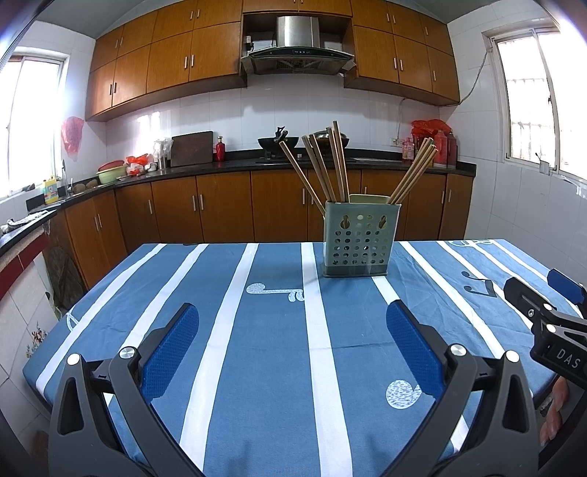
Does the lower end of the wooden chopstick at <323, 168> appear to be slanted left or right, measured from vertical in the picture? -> Right.
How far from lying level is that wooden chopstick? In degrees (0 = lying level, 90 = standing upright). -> 61 deg.
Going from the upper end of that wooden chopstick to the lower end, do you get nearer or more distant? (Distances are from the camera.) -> More distant.
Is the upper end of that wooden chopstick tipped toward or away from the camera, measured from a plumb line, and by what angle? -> Toward by 23 deg.
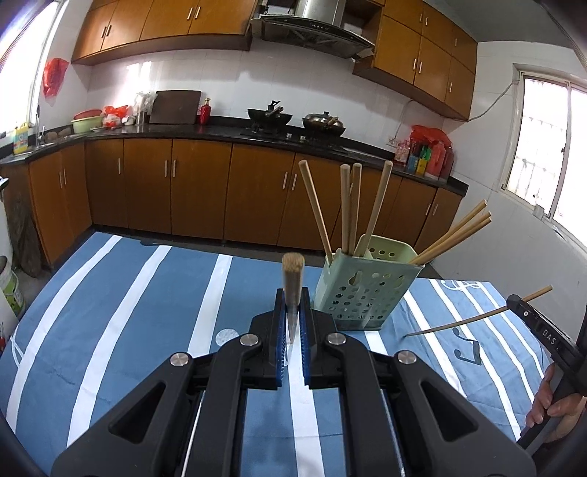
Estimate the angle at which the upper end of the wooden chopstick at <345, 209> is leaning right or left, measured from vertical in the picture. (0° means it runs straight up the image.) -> 0 deg.
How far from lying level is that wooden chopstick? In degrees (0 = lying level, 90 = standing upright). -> 60 deg.
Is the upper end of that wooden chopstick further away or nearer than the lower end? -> Nearer.
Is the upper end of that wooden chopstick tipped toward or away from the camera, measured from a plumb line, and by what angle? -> Toward by 27 deg.
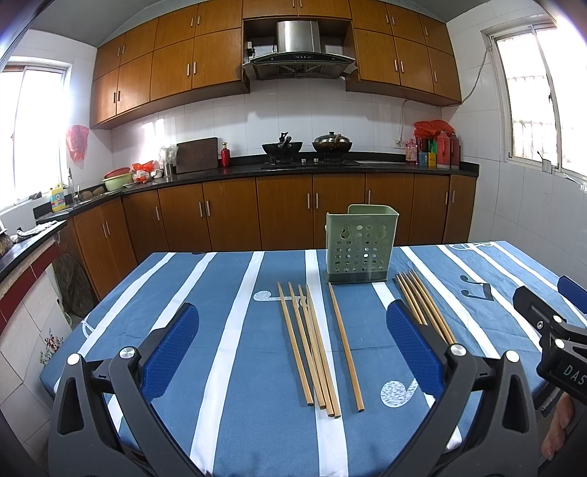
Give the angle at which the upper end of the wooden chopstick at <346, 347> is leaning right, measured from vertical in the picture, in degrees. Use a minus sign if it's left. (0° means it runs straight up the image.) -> -14
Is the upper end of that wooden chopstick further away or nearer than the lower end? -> Further away.
